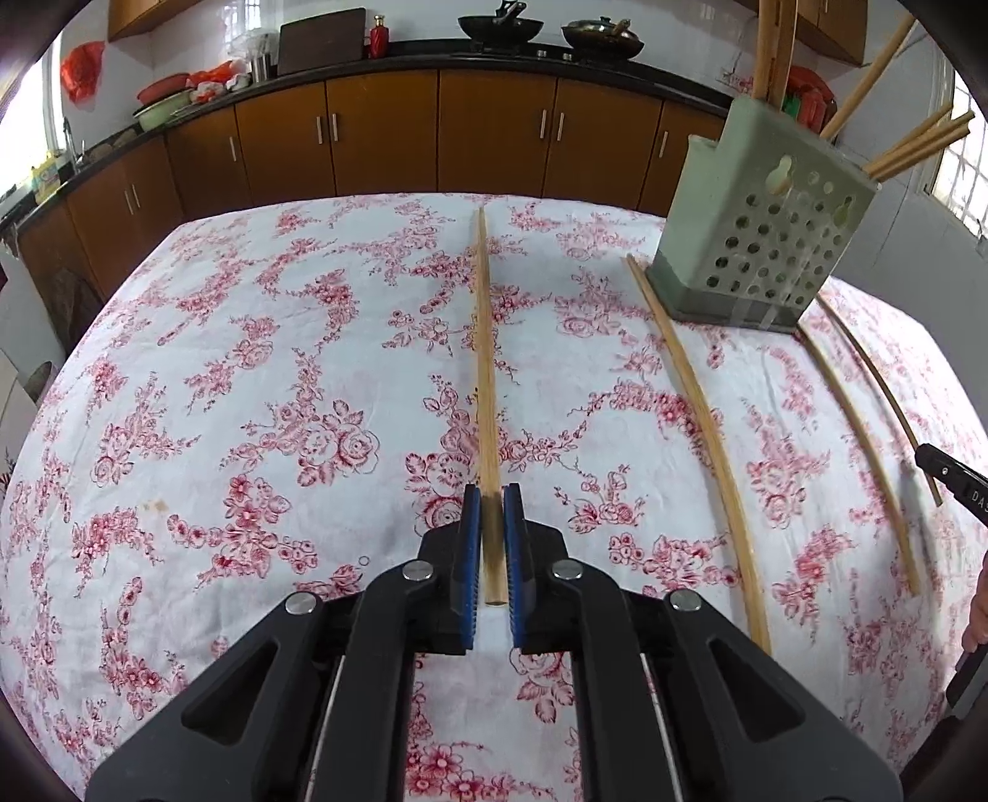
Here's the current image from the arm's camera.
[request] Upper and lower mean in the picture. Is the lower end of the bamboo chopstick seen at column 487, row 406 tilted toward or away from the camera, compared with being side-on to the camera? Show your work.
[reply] Ends: lower column 495, row 605; upper column 480, row 207
Axis, upper to lower (right, down, forward): (0.04, 0.78, -0.63)
Result: Toward the camera.
